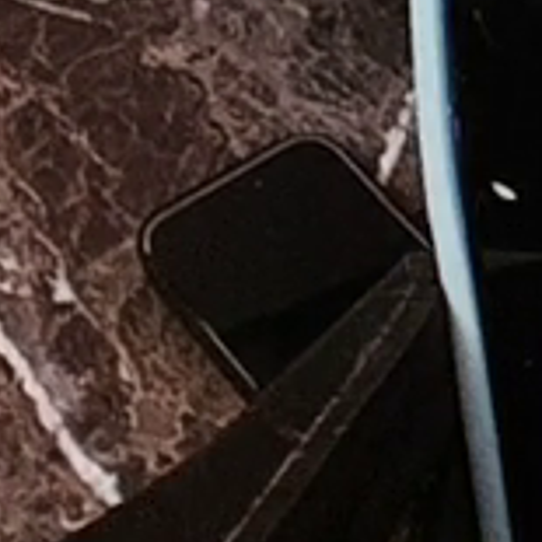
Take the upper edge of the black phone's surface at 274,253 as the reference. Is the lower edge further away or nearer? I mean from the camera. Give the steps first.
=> Normal (right, down, forward): x=-0.07, y=-0.49, z=-0.87
Result: nearer
